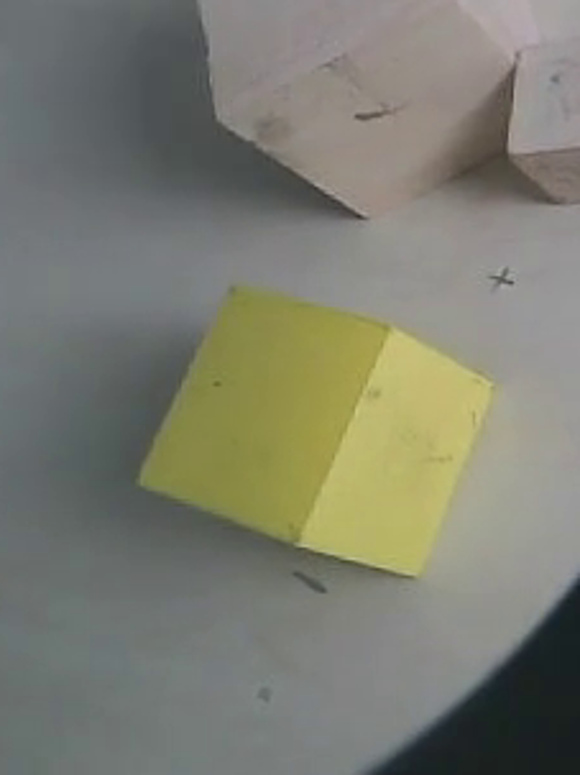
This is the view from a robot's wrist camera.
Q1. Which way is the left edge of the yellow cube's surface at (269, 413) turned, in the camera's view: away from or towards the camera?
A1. Away from the camera

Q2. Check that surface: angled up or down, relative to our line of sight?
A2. Up

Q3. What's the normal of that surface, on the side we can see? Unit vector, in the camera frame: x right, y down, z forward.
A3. (-0.59, -0.26, -0.76)

